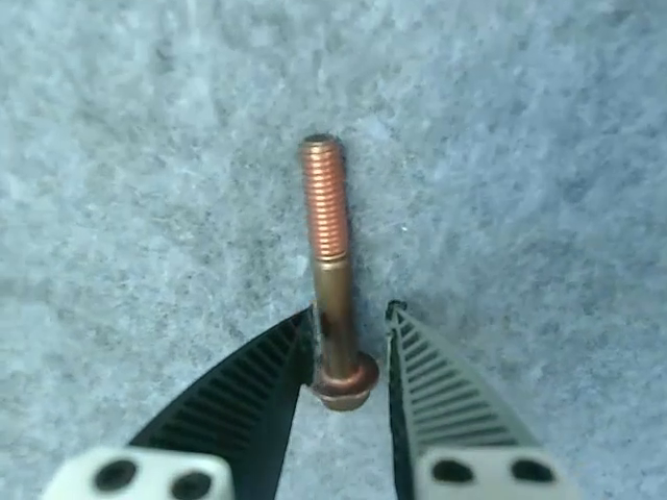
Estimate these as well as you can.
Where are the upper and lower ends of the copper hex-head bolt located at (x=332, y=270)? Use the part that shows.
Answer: (x=316, y=134) and (x=349, y=410)
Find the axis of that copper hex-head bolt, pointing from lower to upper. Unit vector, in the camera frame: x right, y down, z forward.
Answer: (-0.10, -0.91, -0.41)
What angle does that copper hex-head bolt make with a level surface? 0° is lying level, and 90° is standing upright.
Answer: 7°
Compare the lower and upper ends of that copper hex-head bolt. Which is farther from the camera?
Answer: the lower end
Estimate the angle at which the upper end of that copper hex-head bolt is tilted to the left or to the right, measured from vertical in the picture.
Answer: 7° to the left
